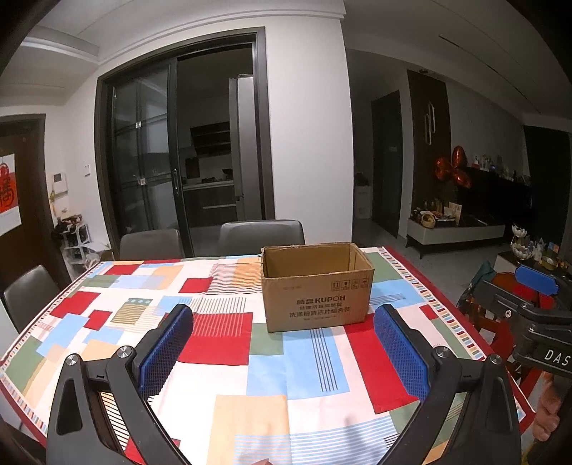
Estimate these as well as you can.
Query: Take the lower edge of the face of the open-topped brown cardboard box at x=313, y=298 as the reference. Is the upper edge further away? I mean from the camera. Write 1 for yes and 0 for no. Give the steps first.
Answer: Normal (right, down, forward): [0.06, 0.36, -0.93]
Result: 0
